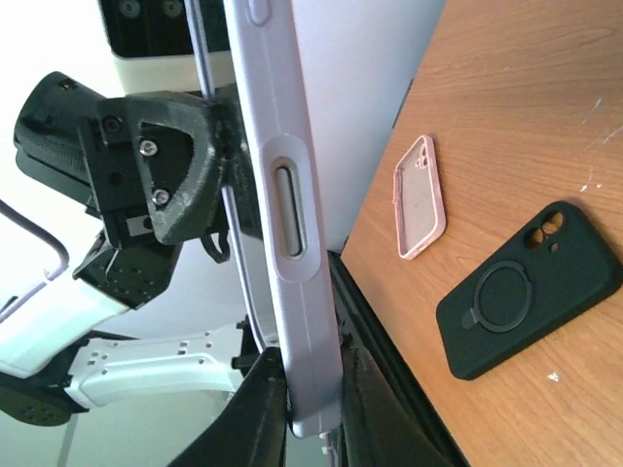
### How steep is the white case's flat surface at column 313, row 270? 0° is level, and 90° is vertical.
88 degrees

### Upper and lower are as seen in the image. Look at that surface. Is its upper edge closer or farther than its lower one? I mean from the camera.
Closer

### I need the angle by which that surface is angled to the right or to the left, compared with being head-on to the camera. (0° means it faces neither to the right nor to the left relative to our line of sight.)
11 degrees right

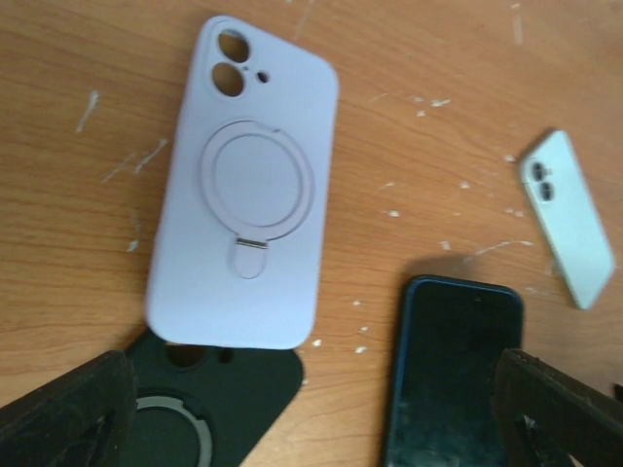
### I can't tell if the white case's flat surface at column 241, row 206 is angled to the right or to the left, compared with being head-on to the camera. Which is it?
Right

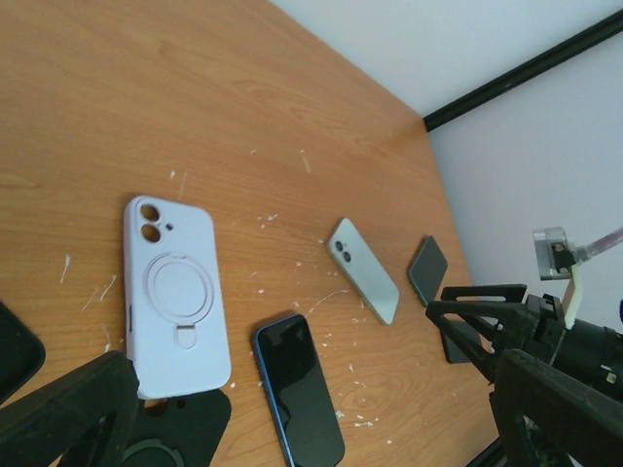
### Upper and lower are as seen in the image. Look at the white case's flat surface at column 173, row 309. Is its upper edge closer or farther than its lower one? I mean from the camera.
Farther

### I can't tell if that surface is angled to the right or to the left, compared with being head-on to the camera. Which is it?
Right

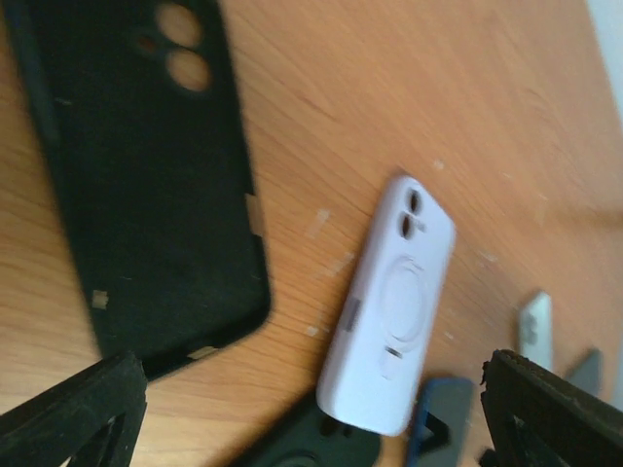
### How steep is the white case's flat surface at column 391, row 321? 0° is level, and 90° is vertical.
5 degrees

